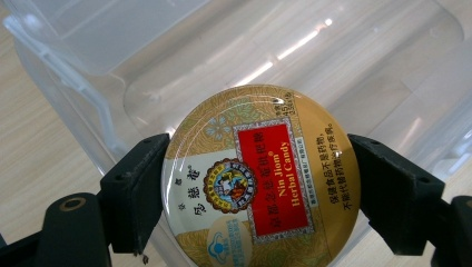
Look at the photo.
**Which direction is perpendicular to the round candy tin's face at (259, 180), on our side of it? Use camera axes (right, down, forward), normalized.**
(0.03, -0.11, -0.99)

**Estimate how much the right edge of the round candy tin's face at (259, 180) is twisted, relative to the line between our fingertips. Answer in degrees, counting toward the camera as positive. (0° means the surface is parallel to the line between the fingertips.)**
-2

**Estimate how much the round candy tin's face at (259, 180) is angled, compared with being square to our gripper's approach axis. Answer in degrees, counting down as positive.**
-25

